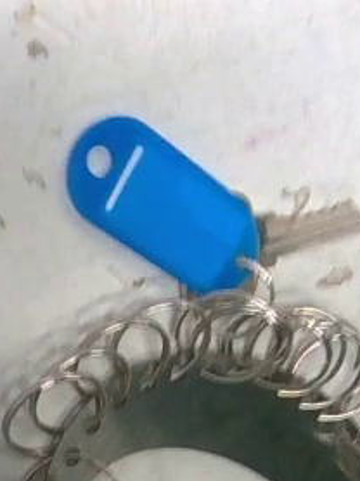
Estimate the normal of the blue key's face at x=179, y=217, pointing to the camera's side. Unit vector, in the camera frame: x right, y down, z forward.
(0.53, 0.10, -0.84)
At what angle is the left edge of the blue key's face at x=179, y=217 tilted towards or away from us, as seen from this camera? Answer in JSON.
{"direction": "towards", "degrees": 32}
